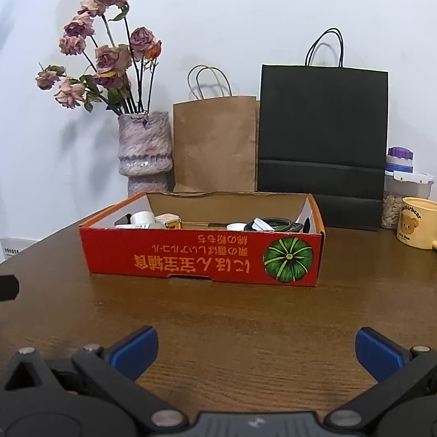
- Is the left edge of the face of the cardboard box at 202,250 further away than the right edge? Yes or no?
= Yes.
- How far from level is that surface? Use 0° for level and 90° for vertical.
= 87 degrees.
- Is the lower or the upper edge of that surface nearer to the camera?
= Upper.
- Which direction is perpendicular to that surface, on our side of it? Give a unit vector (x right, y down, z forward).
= [-0.21, 0.34, -0.92]
